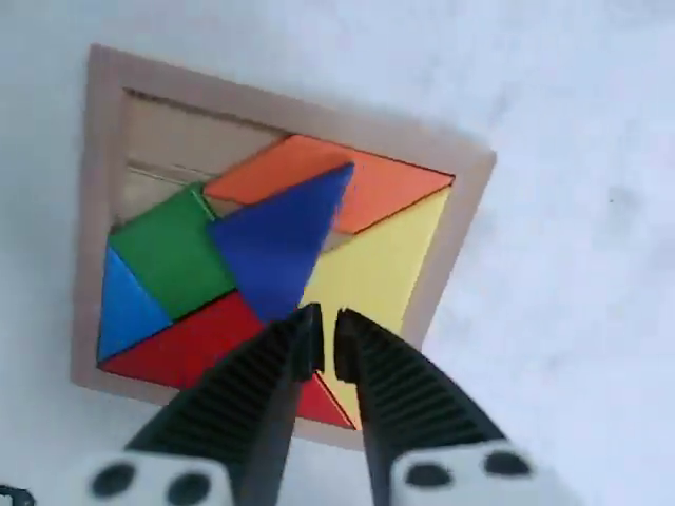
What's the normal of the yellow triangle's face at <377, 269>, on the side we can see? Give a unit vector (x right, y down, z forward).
x=-0.04, y=0.39, z=-0.92
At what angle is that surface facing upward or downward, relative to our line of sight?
downward by 25 deg
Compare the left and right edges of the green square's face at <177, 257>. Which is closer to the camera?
the right edge
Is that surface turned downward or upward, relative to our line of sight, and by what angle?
downward by 24 deg
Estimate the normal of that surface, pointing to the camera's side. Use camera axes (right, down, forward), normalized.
x=-0.09, y=0.37, z=-0.92
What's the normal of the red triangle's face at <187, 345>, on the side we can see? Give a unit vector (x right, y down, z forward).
x=-0.05, y=0.41, z=-0.91
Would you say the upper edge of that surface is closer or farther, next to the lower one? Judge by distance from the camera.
closer
